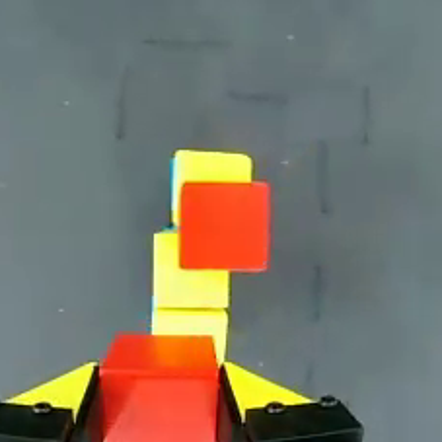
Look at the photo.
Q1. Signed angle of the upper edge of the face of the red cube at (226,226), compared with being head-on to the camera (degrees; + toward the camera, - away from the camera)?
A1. 2

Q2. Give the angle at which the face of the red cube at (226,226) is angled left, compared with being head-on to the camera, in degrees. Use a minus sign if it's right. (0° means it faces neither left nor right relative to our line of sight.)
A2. -6

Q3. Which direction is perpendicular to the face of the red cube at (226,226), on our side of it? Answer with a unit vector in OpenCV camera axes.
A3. (0.09, 0.02, -1.00)

